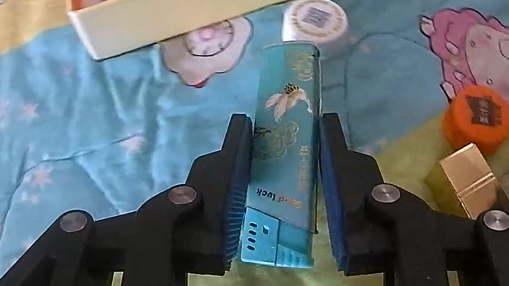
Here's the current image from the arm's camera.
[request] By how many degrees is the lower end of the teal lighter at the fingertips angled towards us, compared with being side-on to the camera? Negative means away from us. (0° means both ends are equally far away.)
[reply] 16
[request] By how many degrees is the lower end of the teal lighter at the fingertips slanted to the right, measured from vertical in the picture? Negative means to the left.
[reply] -4
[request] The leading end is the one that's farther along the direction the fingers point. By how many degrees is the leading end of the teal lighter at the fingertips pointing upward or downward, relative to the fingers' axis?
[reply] up by 41 deg
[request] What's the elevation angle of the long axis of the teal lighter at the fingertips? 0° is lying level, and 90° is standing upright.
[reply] 8 deg
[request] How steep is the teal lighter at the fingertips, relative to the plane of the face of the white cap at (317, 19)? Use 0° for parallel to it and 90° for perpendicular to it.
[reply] 7 deg
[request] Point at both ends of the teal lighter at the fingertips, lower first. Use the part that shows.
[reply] (277, 266) and (294, 41)
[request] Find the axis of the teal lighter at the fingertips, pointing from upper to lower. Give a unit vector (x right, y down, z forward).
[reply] [-0.11, 0.96, -0.27]
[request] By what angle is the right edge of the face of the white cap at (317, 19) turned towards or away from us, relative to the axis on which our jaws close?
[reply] away by 1 deg
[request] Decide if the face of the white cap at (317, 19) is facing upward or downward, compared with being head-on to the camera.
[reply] up
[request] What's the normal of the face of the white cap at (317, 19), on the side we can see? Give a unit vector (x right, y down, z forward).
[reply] [-0.04, -0.39, -0.92]
